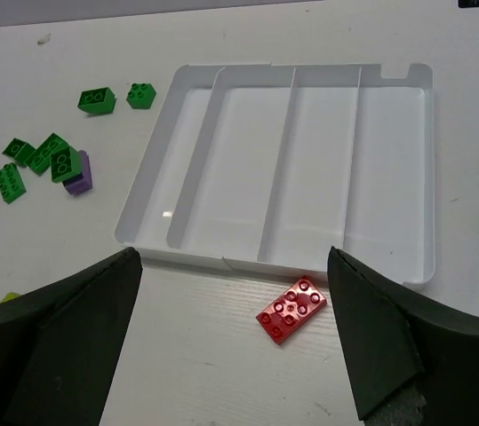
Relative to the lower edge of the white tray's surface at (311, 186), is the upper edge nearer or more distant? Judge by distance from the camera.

more distant

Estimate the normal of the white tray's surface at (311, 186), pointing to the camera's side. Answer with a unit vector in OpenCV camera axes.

[-0.24, -0.42, -0.87]

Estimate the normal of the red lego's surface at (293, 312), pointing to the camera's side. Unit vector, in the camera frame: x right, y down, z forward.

[-0.27, -0.43, -0.86]

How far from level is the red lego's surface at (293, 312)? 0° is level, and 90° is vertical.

1 degree

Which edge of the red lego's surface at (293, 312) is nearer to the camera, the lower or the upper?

lower

